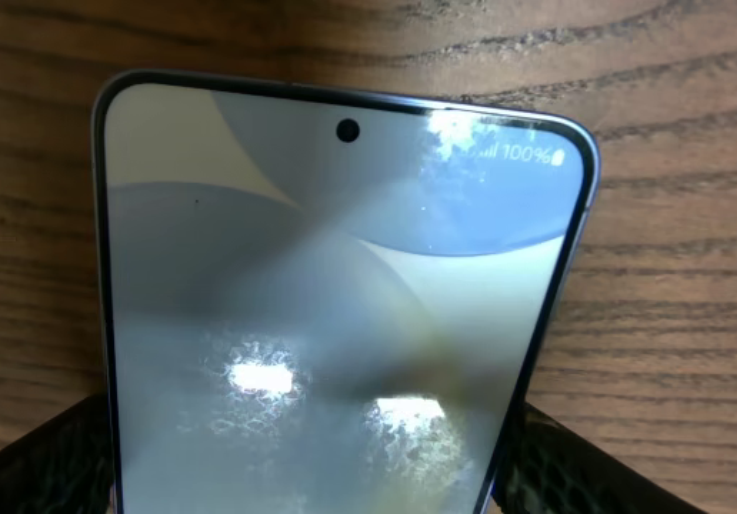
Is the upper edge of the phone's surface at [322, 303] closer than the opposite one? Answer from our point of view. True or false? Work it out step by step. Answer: Normal (right, down, forward): [0.09, 0.37, -0.93]
Result: true
